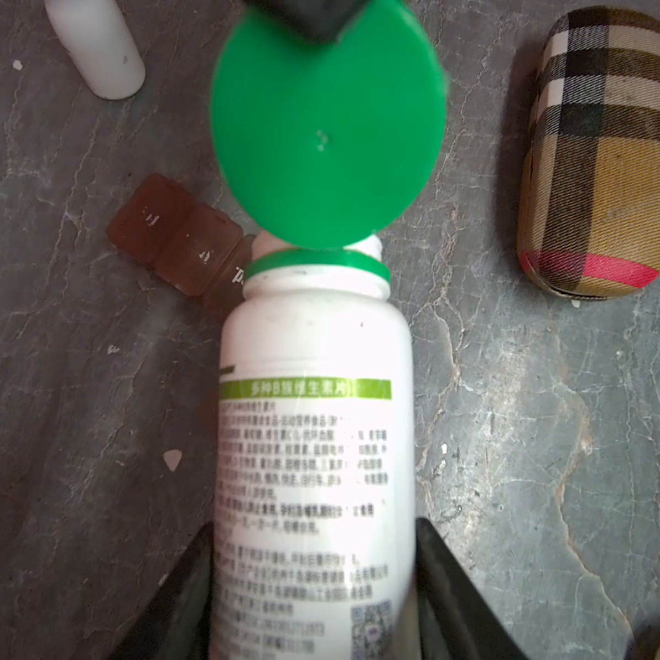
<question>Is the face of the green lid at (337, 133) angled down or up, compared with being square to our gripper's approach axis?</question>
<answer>Down</answer>
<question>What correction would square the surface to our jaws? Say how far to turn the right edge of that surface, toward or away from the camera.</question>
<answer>Turn it 3° away from the camera</answer>
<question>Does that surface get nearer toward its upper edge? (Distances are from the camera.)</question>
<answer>Yes</answer>
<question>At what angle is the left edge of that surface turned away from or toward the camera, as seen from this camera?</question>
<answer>1° toward</answer>
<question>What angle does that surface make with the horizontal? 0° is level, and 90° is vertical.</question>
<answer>53°</answer>
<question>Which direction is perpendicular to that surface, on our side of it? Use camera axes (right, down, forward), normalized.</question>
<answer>[0.00, 0.63, -0.78]</answer>
